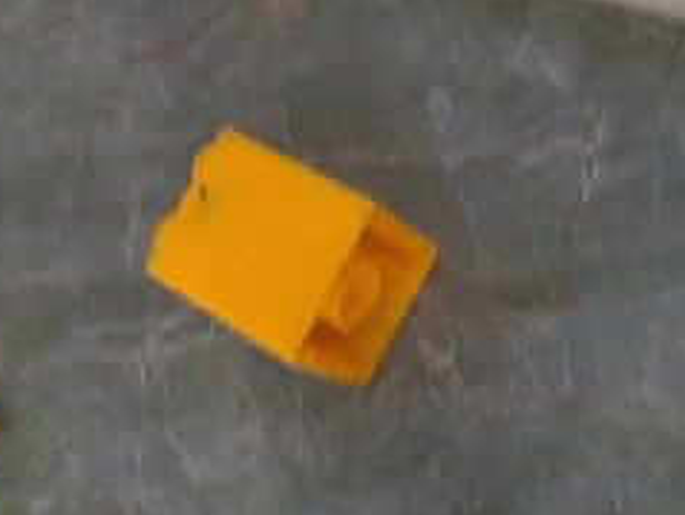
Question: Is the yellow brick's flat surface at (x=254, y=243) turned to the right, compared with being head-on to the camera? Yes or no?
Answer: No.

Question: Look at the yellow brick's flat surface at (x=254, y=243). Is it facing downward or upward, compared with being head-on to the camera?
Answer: Upward.

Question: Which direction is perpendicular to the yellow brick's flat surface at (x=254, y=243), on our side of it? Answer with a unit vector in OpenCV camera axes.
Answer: [-0.44, -0.25, -0.86]

